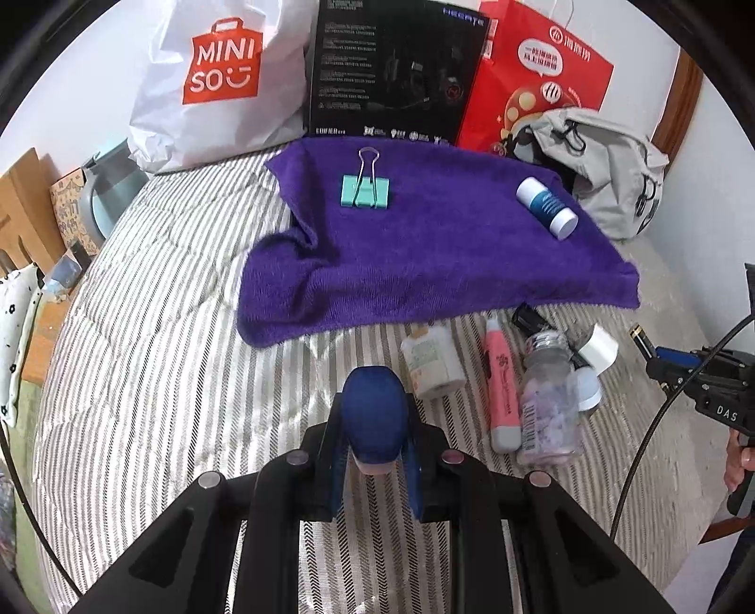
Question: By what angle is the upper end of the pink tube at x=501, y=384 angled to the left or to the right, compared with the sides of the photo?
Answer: 6 degrees left

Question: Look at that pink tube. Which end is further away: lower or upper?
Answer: upper

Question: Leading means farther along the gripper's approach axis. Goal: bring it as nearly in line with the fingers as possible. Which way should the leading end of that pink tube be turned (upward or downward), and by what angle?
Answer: turn it 41 degrees down

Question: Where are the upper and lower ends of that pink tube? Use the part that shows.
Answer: x=492, y=315 and x=506, y=453

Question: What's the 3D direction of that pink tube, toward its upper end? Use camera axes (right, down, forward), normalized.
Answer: (0.08, -0.79, 0.60)

